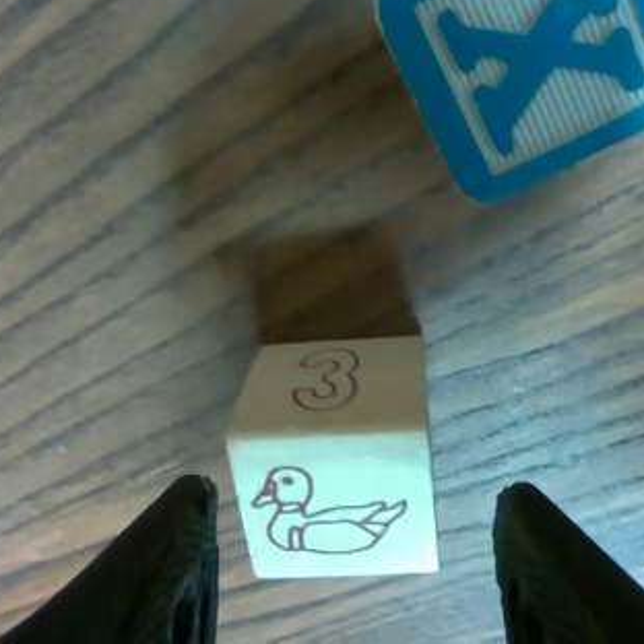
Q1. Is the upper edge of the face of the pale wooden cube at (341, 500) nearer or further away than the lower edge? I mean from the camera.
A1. Nearer

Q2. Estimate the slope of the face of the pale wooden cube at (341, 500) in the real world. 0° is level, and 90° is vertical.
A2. 1°

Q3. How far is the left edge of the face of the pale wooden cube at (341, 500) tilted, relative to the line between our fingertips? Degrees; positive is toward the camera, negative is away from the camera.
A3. -2

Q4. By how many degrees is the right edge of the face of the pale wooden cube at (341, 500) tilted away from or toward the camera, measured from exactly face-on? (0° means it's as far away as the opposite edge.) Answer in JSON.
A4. {"direction": "toward", "degrees": 6}

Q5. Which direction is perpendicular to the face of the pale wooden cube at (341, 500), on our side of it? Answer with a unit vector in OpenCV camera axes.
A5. [-0.11, 0.43, -0.90]

